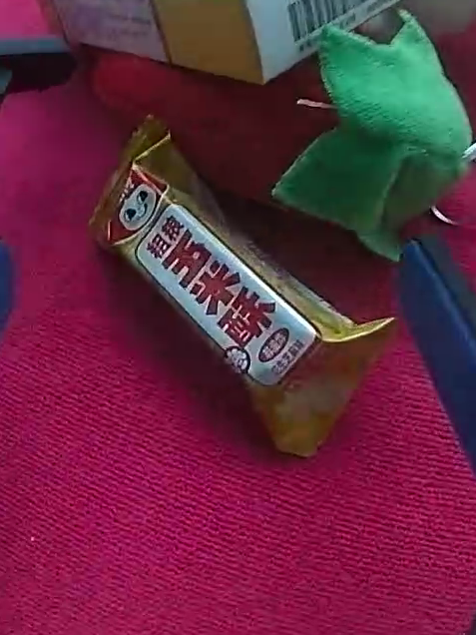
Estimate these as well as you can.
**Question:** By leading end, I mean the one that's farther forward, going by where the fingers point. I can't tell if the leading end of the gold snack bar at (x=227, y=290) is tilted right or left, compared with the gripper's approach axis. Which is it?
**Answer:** Left.

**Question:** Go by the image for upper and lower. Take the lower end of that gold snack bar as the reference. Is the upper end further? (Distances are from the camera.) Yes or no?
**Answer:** Yes.

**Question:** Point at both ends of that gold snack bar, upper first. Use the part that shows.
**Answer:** (x=102, y=157) and (x=356, y=416)

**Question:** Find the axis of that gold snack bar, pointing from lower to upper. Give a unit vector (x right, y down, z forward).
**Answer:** [-0.66, -0.70, 0.28]

